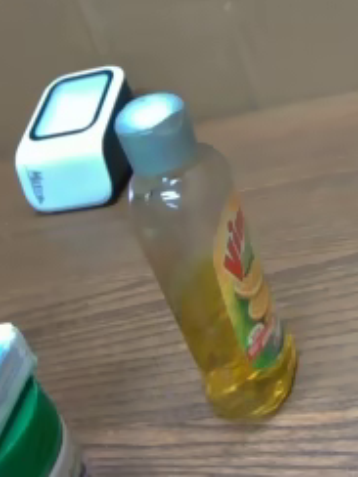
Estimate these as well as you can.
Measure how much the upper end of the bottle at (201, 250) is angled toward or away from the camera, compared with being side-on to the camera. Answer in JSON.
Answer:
{"direction": "toward", "degrees": 29}
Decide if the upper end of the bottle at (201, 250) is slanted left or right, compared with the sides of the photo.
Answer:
Left.
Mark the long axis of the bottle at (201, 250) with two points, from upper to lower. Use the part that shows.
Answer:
(143, 96) and (265, 415)
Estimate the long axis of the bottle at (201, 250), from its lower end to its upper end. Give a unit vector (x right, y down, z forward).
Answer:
[-0.34, -0.84, -0.43]
